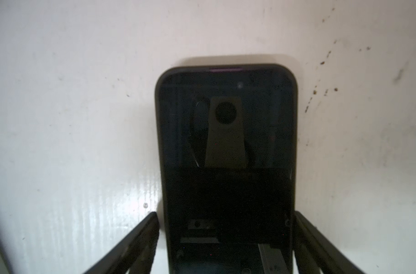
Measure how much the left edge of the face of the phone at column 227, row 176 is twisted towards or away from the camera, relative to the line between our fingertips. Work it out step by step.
Normal (right, down, forward): (-0.12, 0.11, -0.99)
Line between the fingertips: (1.00, 0.00, -0.10)
Result: 1 degree away.
